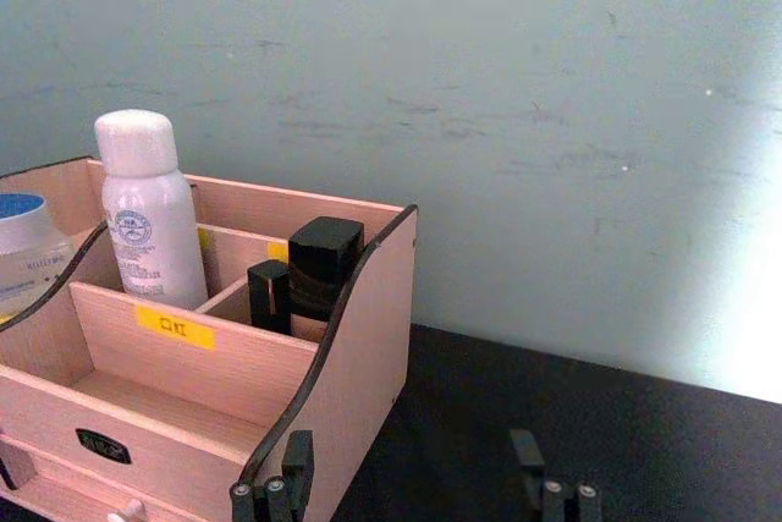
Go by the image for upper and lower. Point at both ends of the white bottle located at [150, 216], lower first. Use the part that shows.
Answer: [172, 313] and [126, 110]
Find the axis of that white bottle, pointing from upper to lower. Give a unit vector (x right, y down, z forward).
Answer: [0.01, 0.93, 0.36]
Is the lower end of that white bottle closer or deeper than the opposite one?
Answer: Deeper.
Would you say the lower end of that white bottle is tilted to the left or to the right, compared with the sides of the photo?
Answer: To the right.
